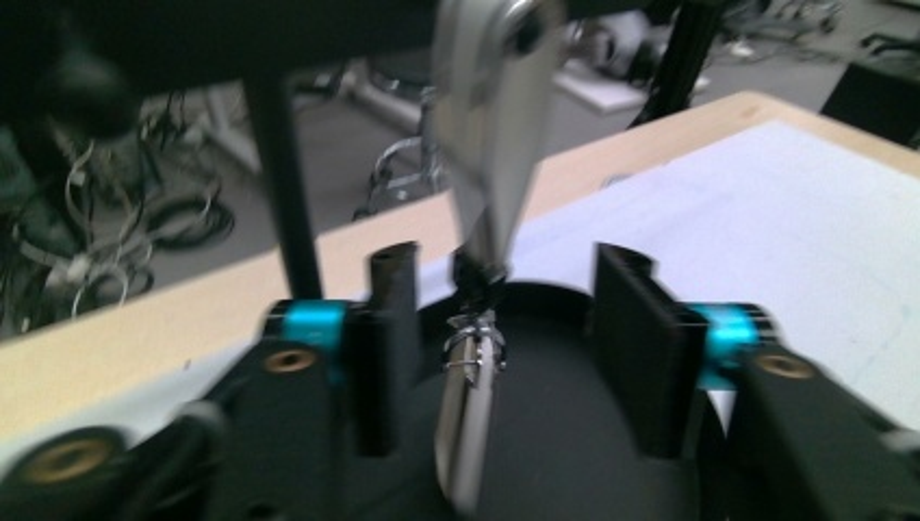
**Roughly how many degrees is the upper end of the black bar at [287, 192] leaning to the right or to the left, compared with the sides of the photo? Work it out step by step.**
Ends: upper [262, 75]; lower [309, 299]
Result: Left by 12 degrees

